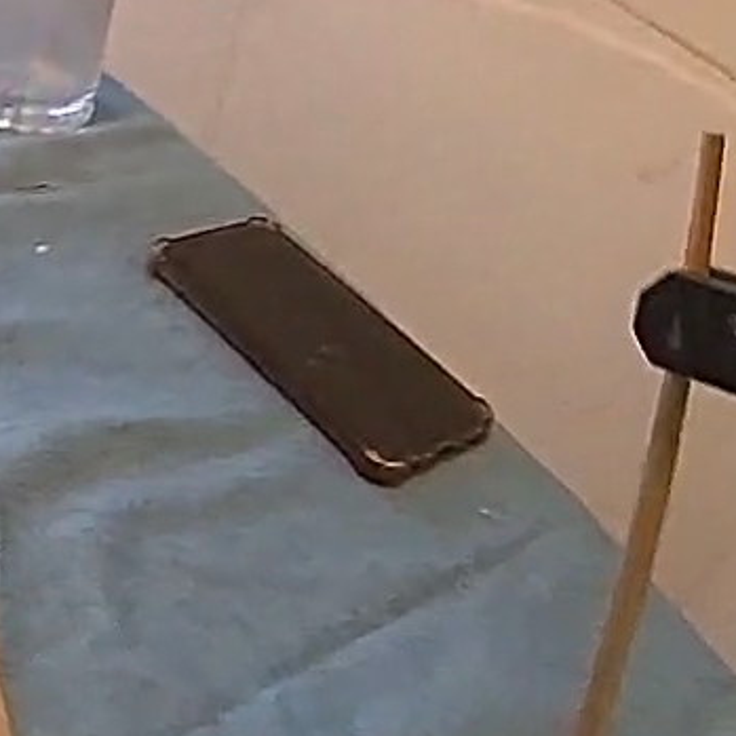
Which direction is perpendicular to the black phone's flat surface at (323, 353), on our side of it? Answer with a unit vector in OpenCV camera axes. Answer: [0.31, -0.77, -0.56]
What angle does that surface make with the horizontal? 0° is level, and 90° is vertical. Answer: 4°.
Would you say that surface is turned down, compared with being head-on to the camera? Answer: No.
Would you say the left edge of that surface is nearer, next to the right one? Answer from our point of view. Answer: Yes.
